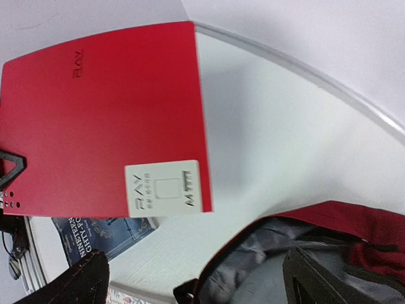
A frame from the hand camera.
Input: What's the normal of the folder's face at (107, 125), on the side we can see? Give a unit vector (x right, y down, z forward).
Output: [0.01, -0.07, -1.00]
